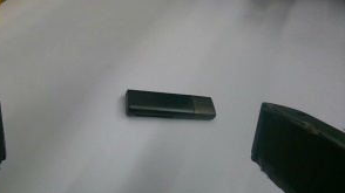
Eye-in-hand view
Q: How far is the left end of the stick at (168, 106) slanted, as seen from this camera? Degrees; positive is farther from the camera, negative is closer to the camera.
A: -20
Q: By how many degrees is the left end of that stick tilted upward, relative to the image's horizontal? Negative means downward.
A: 5
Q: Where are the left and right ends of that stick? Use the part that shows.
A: (124, 101) and (215, 110)
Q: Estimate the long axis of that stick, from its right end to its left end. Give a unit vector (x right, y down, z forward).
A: x=-0.93, y=-0.10, z=-0.35
